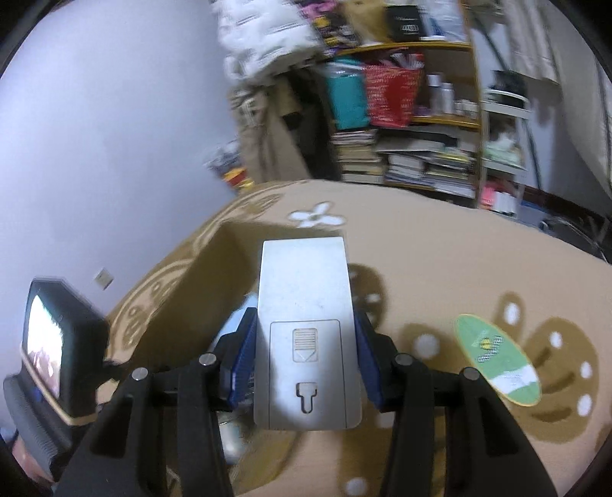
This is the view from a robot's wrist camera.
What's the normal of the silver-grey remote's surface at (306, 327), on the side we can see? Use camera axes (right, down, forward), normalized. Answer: [-0.04, -0.56, -0.83]
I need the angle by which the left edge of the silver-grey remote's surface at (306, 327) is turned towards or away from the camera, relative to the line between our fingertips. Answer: Away by 3 degrees.
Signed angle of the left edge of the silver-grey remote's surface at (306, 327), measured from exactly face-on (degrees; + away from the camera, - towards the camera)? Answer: 2
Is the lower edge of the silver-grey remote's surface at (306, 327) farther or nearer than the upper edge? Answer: Nearer.
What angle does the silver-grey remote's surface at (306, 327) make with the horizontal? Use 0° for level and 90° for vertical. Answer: 18 degrees.
